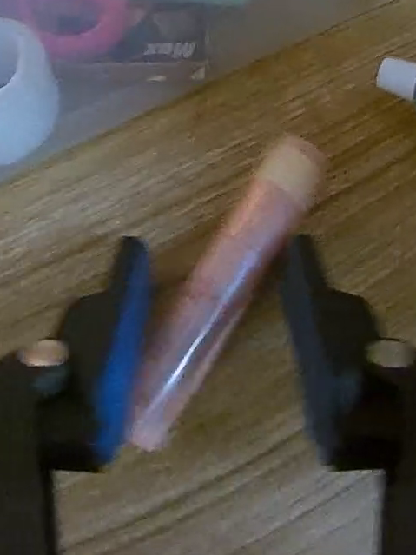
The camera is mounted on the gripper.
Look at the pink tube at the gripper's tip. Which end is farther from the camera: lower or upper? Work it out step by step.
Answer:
Ends: lower (128, 442); upper (303, 140)
Axis, upper to lower (right, down, forward): (-0.49, 0.84, -0.23)
Result: upper
